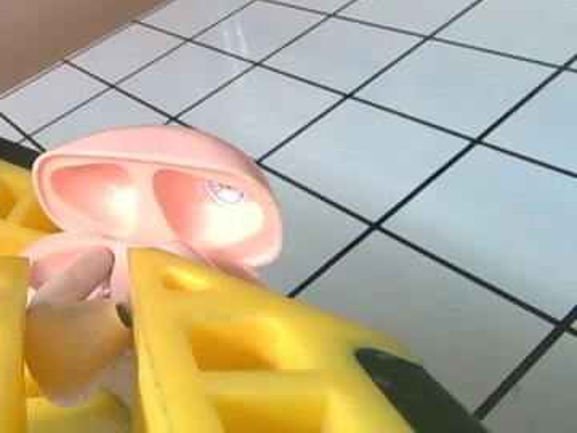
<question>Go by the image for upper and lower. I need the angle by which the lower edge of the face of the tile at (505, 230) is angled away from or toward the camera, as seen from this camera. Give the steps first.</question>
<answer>Normal (right, down, forward): [-0.14, -0.72, -0.68]
Result: toward by 46 deg</answer>
